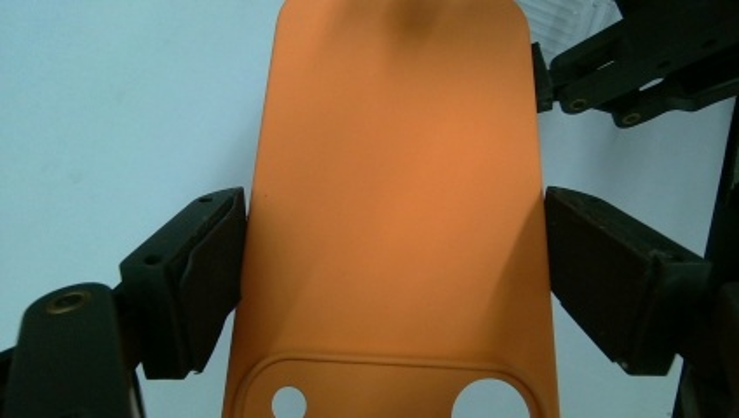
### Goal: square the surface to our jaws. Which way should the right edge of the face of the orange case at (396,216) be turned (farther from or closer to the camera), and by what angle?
0°

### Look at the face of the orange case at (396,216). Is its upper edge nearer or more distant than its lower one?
more distant

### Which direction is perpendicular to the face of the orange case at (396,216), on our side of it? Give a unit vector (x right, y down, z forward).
(-0.01, -0.26, -0.97)

